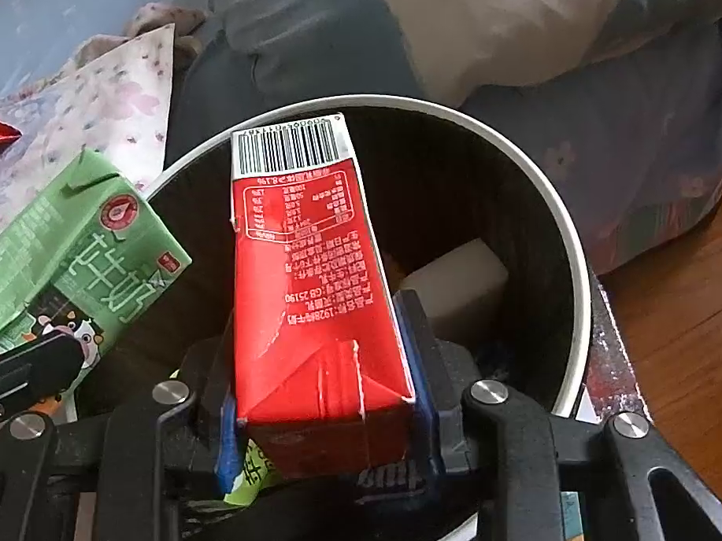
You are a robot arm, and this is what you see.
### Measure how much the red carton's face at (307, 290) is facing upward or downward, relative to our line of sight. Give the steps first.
Normal (right, down, forward): [-0.06, -0.57, -0.82]
Result: Up by 33 deg

